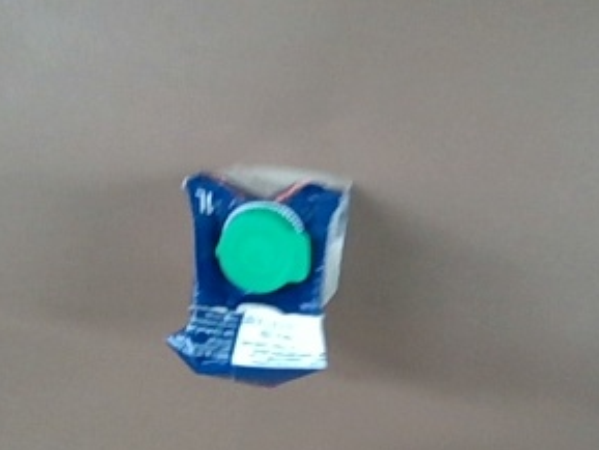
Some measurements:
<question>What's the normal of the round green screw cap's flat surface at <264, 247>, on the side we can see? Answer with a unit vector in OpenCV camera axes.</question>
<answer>[-0.13, 0.11, -0.99]</answer>
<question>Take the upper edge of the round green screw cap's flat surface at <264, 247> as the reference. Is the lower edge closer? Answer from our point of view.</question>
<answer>No</answer>
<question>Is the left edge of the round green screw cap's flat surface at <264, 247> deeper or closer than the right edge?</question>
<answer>Deeper</answer>
